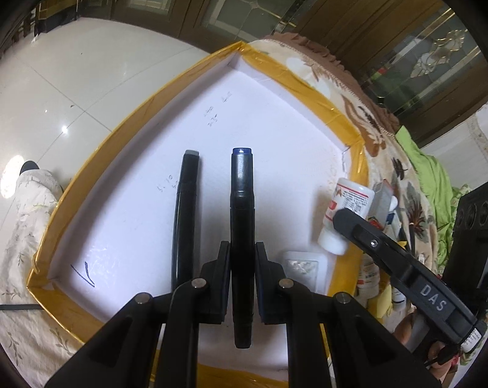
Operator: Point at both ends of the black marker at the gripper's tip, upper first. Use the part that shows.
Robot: column 241, row 148 and column 243, row 348
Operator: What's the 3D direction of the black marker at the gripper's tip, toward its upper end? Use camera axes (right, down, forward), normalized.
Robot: x=-0.01, y=-1.00, z=0.07
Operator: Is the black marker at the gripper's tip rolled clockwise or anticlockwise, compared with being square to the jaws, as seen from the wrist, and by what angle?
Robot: 1° anticlockwise
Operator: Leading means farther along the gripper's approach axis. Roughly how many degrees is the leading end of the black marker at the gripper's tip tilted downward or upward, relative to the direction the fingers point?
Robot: 72° up
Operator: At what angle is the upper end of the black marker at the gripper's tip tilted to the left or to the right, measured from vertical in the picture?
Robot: 0°
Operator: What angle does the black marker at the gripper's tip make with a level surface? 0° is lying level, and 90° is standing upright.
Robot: 13°
